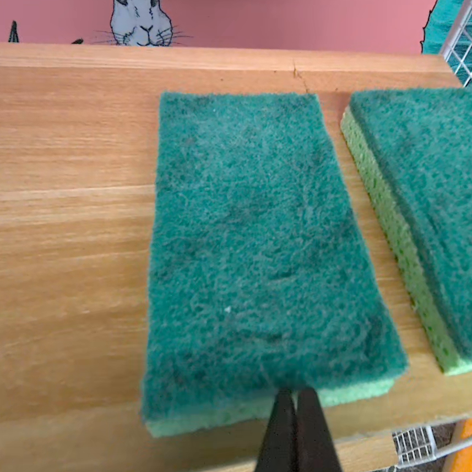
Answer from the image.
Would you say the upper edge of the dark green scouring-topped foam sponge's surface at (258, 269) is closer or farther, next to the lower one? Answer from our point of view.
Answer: Farther
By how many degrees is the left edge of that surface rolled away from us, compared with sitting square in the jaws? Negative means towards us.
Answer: -4
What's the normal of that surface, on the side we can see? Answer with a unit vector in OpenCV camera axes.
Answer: (-0.05, -0.56, -0.83)
